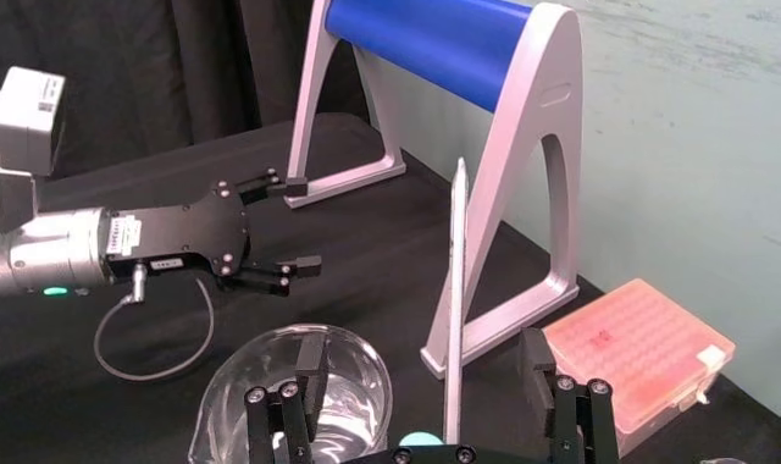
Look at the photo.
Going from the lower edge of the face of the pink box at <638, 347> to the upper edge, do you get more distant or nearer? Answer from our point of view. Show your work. Normal (right, down, forward): x=-0.03, y=-0.78, z=-0.63
Result: more distant
